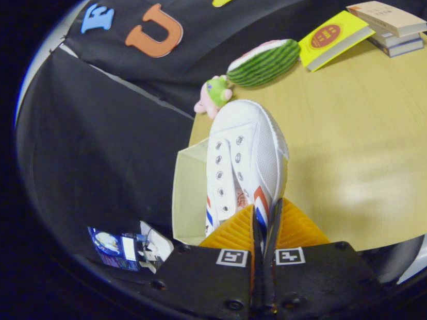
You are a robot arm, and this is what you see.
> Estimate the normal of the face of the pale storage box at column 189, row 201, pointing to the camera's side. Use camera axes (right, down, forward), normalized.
x=0.49, y=-0.19, z=-0.85
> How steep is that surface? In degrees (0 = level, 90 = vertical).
81°
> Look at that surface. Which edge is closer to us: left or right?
Left
